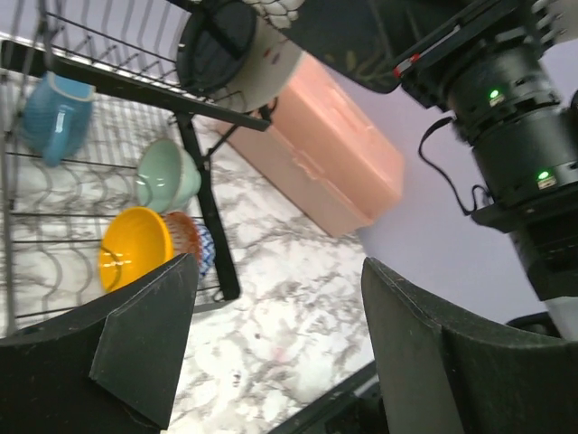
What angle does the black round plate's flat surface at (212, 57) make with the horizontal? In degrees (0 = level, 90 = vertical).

69°.

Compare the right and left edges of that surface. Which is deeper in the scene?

Left.

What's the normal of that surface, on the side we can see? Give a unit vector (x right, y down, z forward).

x=-0.28, y=0.08, z=-0.96

